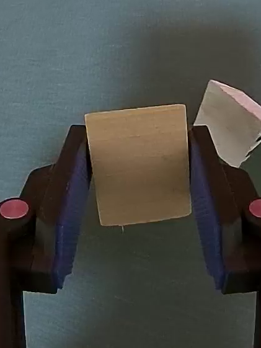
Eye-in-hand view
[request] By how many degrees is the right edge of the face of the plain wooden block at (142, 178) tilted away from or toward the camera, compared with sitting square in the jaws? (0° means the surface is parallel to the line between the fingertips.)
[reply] 3° toward.
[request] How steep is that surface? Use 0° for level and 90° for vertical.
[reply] 60°.
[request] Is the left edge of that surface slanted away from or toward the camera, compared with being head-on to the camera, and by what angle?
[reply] 2° away.
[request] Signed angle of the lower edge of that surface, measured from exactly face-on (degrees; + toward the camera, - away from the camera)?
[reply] -34
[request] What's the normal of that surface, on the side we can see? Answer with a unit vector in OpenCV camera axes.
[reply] x=-0.06, y=0.55, z=-0.83
